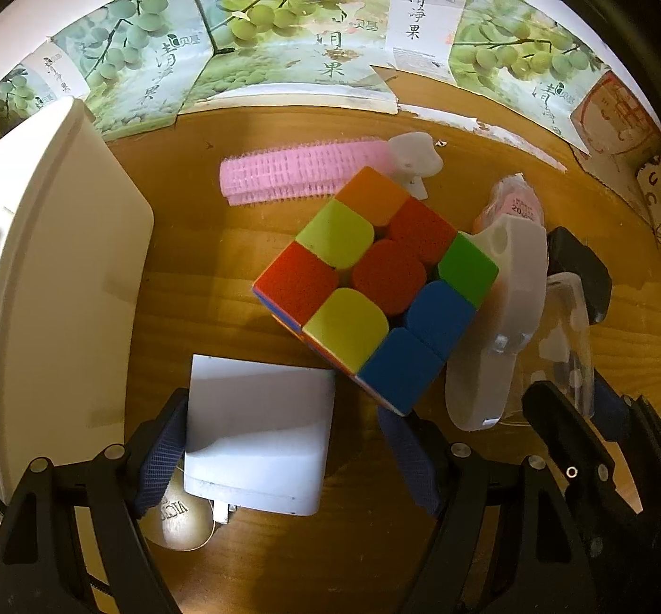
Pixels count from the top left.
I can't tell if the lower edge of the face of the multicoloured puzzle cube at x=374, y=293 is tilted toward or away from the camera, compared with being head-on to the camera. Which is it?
toward

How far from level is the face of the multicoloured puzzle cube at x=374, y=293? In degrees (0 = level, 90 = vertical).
0°

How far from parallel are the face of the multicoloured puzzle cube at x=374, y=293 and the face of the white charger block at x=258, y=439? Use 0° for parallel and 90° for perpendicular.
3°

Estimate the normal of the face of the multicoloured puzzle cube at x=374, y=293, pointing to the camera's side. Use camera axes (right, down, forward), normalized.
x=0.05, y=-0.20, z=-0.98

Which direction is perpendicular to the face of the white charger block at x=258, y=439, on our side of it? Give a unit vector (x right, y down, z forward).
x=0.00, y=-0.19, z=-0.98

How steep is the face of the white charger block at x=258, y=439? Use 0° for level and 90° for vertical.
3°

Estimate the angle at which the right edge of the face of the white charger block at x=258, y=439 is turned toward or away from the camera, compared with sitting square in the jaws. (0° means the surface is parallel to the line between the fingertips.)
toward by 10°

